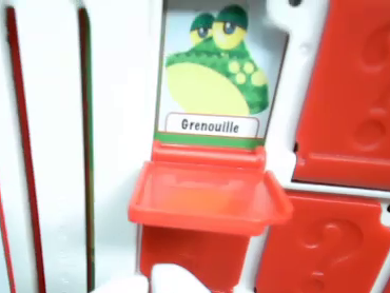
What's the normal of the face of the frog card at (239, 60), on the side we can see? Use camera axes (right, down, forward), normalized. x=0.02, y=0.25, z=-0.97
